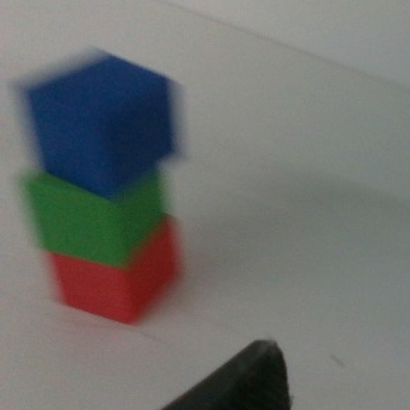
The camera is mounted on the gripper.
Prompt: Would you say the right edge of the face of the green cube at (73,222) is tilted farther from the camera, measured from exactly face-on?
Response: No

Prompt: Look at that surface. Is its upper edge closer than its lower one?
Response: Yes

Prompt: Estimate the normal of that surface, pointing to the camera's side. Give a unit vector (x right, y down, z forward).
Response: [-0.35, 0.58, -0.74]

